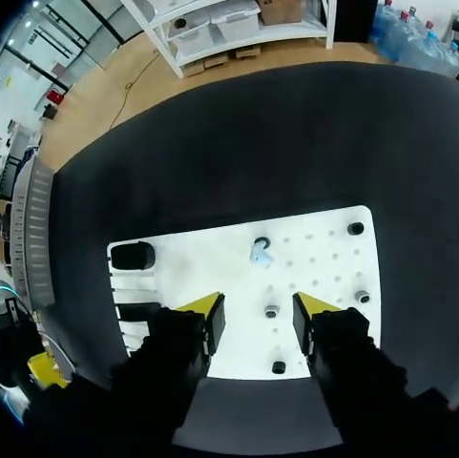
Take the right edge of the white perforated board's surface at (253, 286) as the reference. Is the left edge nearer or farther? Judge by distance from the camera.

Farther.

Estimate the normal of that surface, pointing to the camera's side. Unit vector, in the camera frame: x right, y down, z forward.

x=-0.30, y=-0.08, z=-0.95

